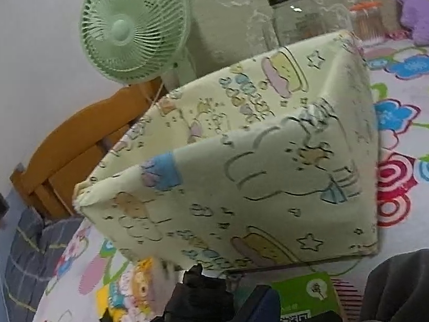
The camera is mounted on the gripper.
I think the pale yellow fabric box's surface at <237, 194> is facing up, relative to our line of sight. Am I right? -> No
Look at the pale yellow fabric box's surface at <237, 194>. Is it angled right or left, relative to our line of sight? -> Left
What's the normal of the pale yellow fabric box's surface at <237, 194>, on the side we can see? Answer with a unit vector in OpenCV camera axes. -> x=-0.35, y=0.58, z=-0.74
